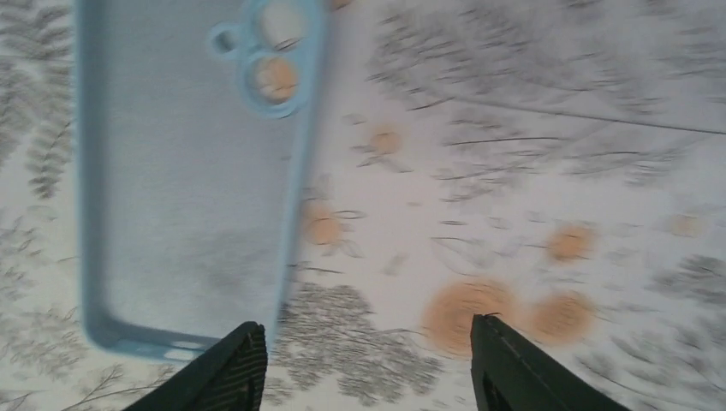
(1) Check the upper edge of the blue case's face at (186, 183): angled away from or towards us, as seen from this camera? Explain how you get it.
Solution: Normal (right, down, forward): [0.03, 0.32, -0.95]
Result: towards
